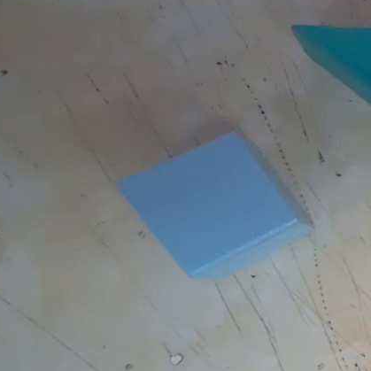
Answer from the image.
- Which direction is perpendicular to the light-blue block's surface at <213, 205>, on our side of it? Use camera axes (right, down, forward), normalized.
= [-0.24, -0.09, -0.97]
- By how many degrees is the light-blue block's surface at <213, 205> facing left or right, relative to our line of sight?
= 13° left
